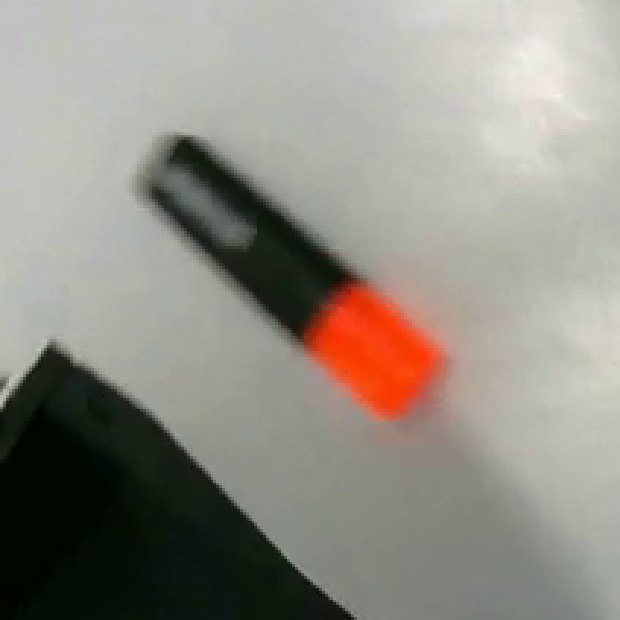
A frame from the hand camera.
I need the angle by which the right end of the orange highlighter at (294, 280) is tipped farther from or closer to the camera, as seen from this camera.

closer to the camera by 24 deg

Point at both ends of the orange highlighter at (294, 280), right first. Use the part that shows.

(423, 390) and (154, 159)

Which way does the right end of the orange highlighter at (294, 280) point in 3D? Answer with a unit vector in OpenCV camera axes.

[0.71, 0.60, -0.37]

